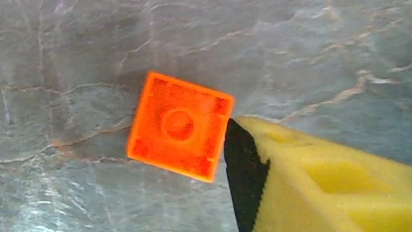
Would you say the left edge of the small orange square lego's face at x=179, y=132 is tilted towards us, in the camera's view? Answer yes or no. Yes.
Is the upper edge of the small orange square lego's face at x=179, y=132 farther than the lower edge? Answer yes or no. No.
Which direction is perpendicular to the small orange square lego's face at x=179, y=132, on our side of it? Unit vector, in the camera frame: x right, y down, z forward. (0.27, 0.16, -0.95)
